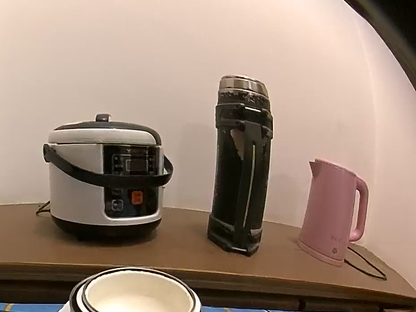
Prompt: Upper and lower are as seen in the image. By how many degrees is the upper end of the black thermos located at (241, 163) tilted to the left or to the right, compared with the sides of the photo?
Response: 1 degree right

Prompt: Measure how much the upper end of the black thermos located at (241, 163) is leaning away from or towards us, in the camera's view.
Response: 1 degree away

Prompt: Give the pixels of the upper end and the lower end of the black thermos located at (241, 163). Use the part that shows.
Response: (236, 75) and (234, 252)

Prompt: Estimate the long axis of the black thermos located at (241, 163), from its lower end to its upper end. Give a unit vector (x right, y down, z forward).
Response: (0.06, -1.00, 0.03)

